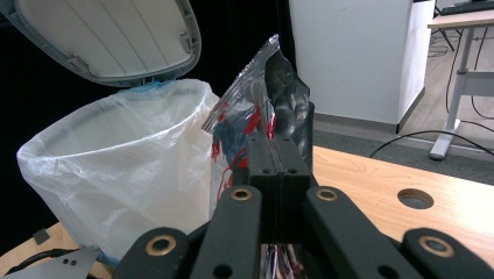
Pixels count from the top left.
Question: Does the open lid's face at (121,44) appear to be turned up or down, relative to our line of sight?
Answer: Down

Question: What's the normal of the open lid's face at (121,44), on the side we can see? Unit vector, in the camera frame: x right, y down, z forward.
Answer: (0.13, 0.88, -0.45)

